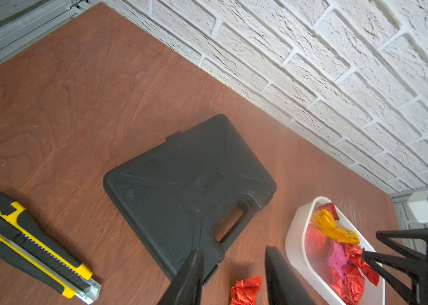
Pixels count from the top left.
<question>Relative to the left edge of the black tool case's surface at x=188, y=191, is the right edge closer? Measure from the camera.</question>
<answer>no</answer>
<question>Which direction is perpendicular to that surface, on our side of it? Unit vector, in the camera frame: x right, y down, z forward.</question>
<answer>x=0.35, y=-0.41, z=-0.84</answer>
